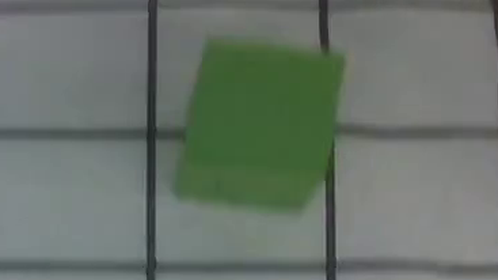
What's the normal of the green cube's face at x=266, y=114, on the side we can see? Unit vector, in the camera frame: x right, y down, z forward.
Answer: (0.11, -0.40, -0.91)
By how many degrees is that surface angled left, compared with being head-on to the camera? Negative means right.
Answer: -8
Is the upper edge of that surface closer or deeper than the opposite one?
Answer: deeper
